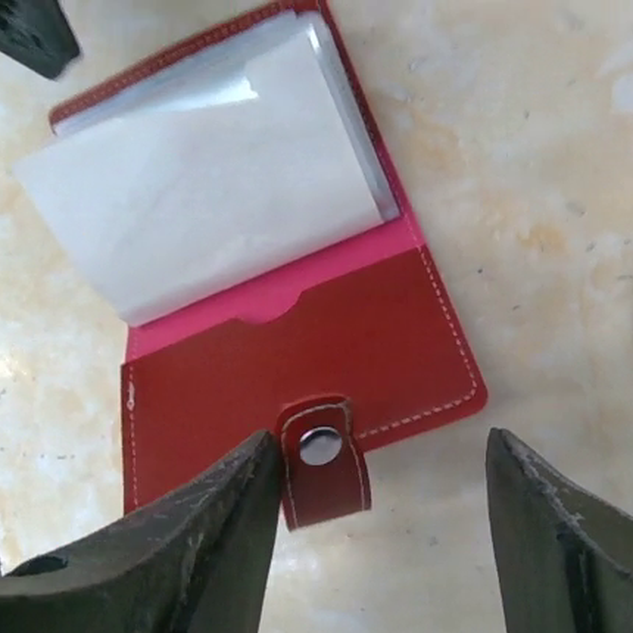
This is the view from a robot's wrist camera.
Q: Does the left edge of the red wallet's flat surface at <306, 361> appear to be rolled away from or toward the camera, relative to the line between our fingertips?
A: away from the camera
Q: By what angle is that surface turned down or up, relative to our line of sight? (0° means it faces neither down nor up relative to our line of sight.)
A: 34 degrees up
